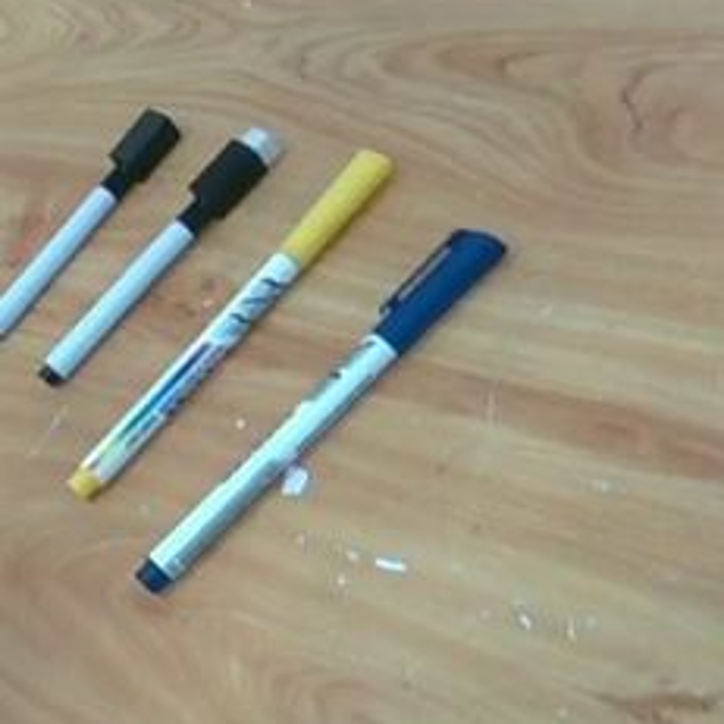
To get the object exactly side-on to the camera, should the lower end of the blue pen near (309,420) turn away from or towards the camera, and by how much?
Turn it away from the camera by 8°
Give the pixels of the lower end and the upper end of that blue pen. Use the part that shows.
(145,587) and (490,233)
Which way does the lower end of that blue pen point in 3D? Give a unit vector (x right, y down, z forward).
[-0.66, 0.73, -0.18]
